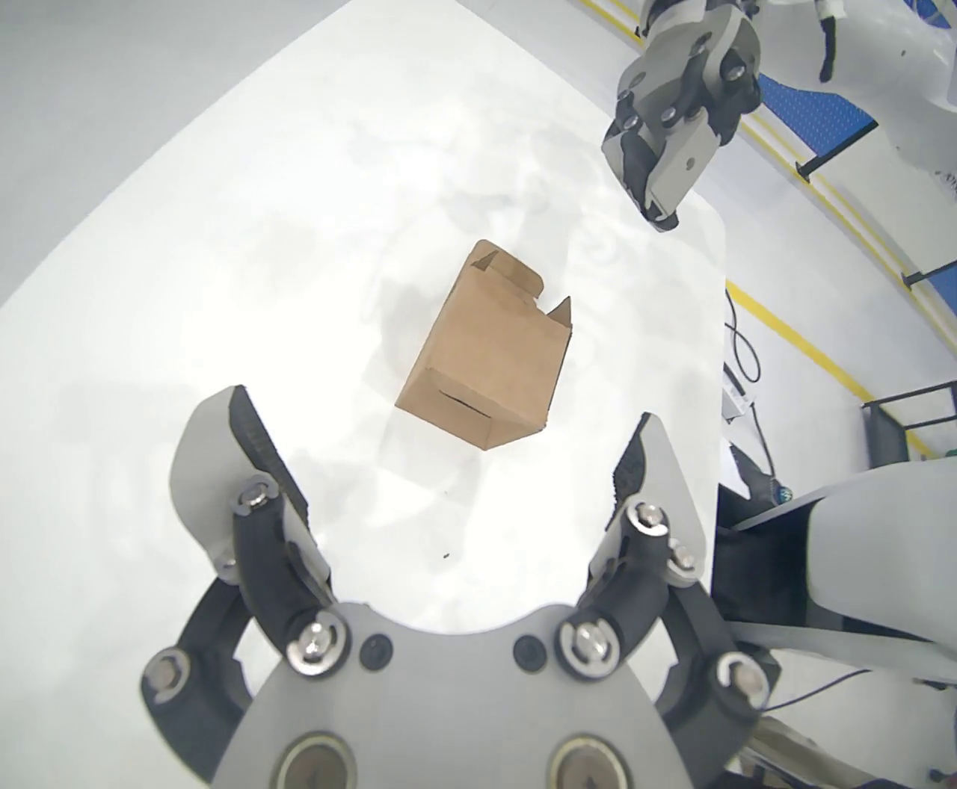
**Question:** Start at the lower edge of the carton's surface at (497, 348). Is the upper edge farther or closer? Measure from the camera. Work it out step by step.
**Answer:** Normal (right, down, forward): (0.43, -0.27, -0.86)
Result: Farther

